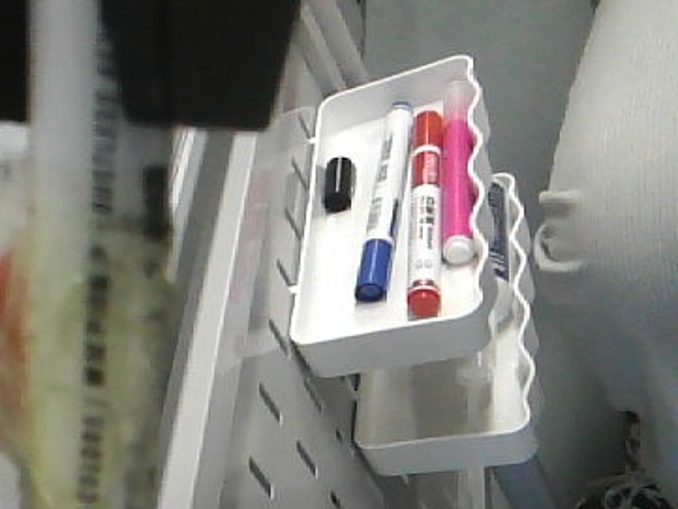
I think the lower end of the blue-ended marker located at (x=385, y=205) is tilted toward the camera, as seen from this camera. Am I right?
Yep
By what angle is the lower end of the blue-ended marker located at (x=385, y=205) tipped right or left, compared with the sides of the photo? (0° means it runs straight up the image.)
Left by 10 deg
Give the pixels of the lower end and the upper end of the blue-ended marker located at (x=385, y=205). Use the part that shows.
(x=369, y=302) and (x=403, y=102)
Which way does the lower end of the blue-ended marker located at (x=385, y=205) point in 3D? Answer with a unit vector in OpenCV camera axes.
(-0.12, 0.70, -0.70)
